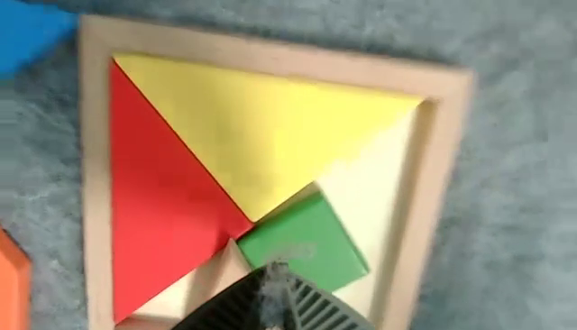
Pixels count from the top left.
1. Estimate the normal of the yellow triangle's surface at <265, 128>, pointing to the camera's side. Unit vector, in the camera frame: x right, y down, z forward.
(0.01, 0.18, -0.98)
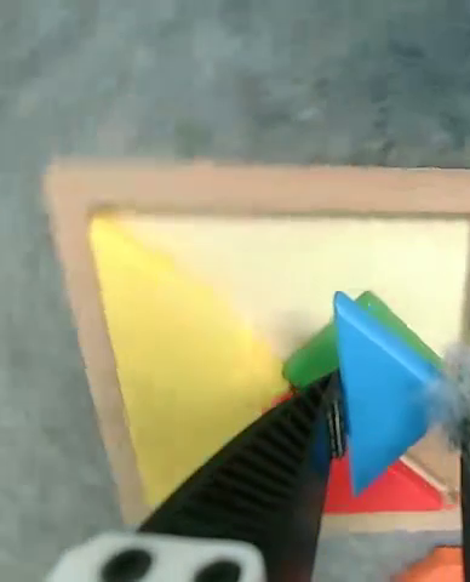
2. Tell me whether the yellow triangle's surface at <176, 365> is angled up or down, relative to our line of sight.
Down.
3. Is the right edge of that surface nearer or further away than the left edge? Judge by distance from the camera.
Nearer.
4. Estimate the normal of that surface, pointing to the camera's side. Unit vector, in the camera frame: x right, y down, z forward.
(-0.26, 0.41, -0.87)
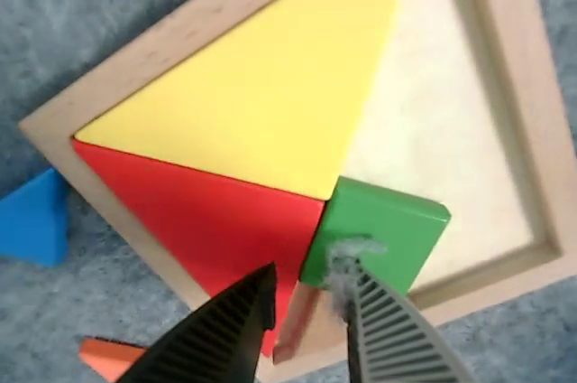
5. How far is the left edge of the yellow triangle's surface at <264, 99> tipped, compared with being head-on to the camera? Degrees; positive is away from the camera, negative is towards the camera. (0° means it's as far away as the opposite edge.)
4
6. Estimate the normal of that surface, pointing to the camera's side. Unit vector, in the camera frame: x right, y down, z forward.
(-0.02, 0.50, -0.87)
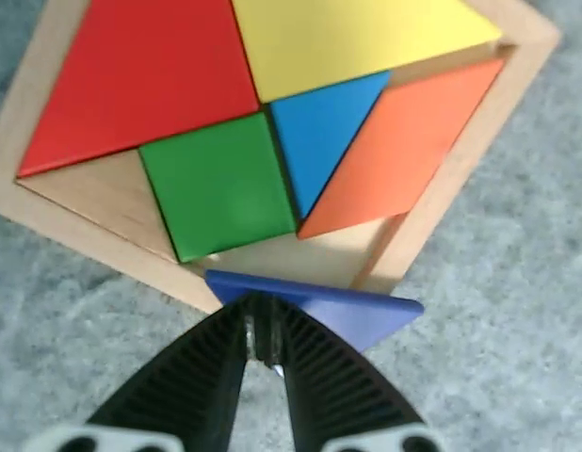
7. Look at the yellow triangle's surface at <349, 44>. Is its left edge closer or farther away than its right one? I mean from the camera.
Closer.
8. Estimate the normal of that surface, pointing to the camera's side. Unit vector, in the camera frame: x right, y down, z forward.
(0.10, 0.23, -0.97)
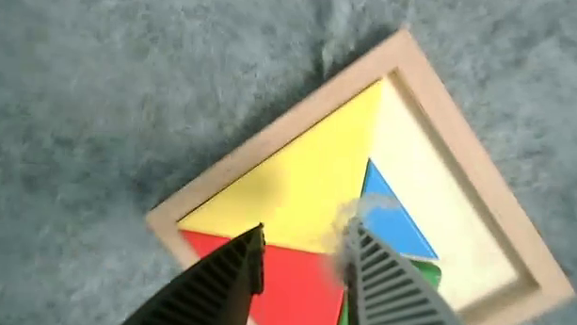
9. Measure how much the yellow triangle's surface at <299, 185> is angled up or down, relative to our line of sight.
Down by 15 deg.
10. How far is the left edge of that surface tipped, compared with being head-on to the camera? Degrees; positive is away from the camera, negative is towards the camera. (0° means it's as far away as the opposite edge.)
3
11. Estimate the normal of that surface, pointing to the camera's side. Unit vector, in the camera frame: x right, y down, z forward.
(-0.08, 0.21, -0.97)
